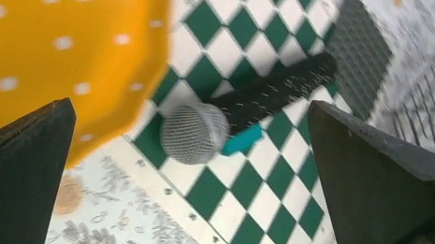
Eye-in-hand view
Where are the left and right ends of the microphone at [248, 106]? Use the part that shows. [163, 150] and [335, 60]
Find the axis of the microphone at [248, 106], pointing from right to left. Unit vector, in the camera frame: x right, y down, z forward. (-0.67, 0.35, -0.65)
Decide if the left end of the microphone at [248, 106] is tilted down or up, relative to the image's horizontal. down
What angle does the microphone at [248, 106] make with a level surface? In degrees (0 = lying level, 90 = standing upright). 4°
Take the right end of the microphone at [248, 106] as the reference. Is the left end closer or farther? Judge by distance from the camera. closer
